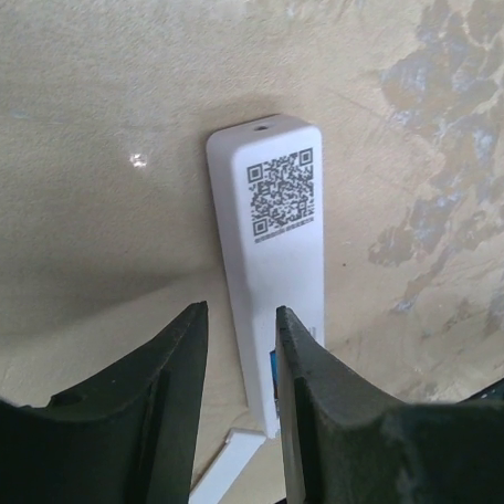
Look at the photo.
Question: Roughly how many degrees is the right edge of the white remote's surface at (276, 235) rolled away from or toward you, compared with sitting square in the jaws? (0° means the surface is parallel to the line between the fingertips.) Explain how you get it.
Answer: Normal (right, down, forward): [0.51, 0.44, -0.74]
Line between the fingertips: [1.00, 0.00, -0.01]
Result: 31° away

